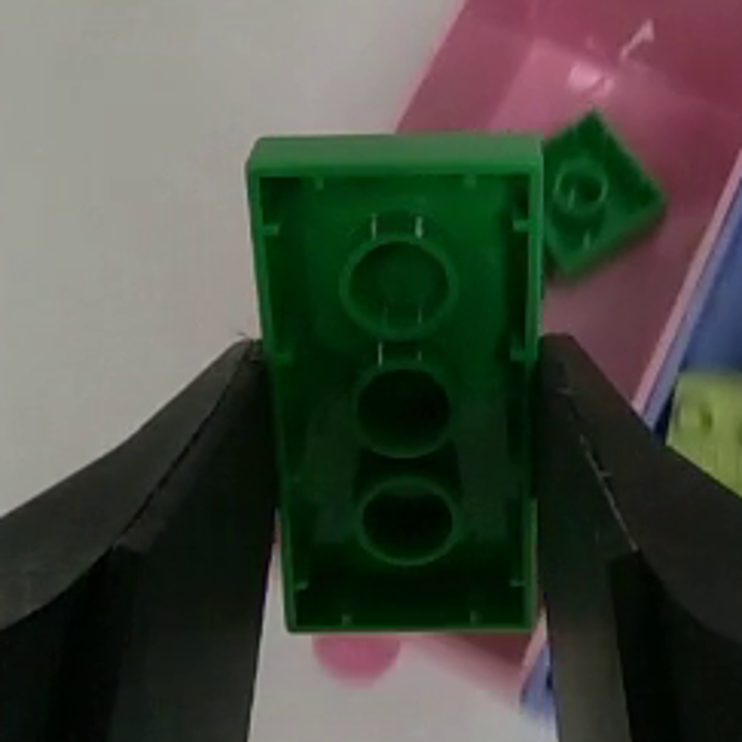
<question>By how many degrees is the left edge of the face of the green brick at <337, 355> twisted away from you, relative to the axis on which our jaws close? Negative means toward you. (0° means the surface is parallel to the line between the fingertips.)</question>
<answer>-2</answer>
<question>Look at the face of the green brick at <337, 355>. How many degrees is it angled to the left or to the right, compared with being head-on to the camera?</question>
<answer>Left by 3°</answer>
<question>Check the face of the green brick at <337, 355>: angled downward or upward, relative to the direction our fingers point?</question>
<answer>Up</answer>
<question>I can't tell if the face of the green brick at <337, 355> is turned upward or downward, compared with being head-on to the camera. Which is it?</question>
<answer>Down</answer>
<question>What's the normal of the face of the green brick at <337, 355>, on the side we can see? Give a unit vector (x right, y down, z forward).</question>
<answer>[-0.02, 0.48, -0.88]</answer>
